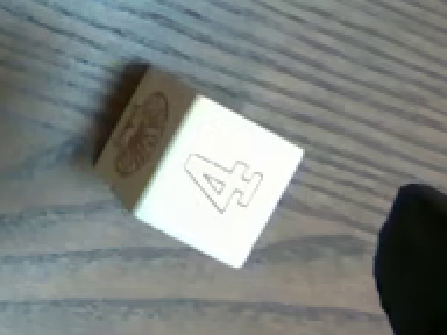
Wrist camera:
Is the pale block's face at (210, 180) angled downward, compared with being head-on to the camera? yes
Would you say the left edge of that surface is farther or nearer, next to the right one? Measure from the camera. nearer
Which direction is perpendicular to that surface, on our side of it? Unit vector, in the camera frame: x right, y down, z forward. [0.42, 0.31, -0.85]
